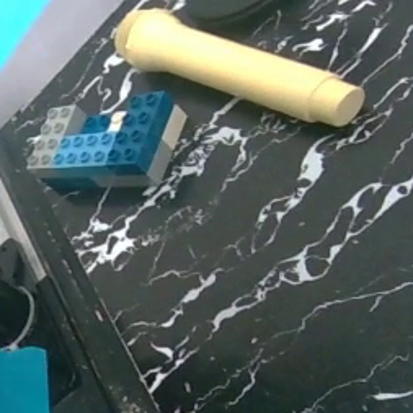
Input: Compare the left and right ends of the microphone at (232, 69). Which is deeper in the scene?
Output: Left.
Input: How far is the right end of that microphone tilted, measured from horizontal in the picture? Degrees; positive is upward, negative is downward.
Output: -19
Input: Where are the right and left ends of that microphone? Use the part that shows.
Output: (358, 113) and (115, 29)
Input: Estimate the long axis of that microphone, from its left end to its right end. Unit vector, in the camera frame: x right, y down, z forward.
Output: (0.69, 0.43, -0.58)
